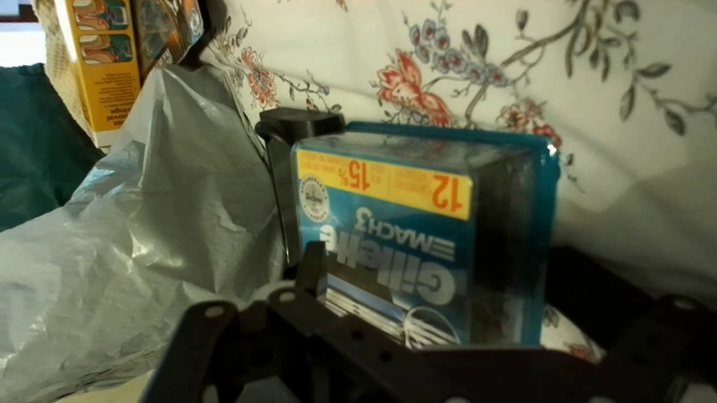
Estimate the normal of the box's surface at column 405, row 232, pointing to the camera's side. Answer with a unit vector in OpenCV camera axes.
[-0.68, 0.25, -0.69]
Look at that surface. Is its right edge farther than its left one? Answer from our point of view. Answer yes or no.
No.
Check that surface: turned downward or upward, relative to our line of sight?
Downward.
